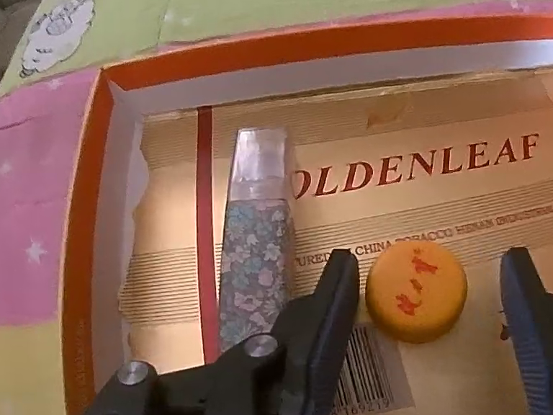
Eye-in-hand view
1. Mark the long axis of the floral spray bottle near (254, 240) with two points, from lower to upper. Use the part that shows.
(250, 353) and (267, 126)
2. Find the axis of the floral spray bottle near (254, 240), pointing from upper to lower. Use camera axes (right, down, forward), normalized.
(-0.07, 0.85, -0.52)
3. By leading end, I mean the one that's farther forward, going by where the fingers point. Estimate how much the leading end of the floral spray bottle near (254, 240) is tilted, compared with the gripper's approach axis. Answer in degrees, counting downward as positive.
-36
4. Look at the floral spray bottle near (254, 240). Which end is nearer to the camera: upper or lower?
lower
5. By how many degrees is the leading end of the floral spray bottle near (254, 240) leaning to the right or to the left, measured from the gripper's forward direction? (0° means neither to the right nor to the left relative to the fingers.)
left by 9 degrees
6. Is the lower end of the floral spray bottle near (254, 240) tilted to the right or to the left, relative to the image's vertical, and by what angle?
left by 4 degrees
